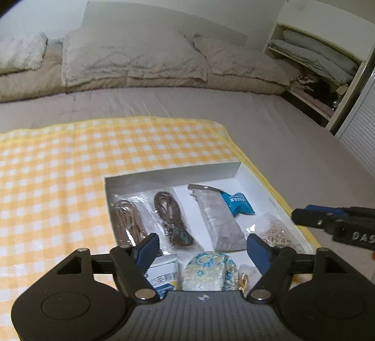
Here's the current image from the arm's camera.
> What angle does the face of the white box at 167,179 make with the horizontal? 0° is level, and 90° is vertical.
80 deg
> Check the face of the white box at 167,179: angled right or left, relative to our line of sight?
right
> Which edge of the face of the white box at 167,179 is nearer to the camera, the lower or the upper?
the upper edge
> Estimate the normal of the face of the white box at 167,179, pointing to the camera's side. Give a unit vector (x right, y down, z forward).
x=0.43, y=0.53, z=-0.73
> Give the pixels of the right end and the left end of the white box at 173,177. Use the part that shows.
242,168 and 105,188
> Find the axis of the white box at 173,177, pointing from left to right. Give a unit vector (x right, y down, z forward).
x=0.89, y=-0.11, z=0.44
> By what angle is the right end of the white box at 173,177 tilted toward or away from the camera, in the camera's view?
25 deg away from the camera
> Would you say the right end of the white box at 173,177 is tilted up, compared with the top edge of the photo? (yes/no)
yes
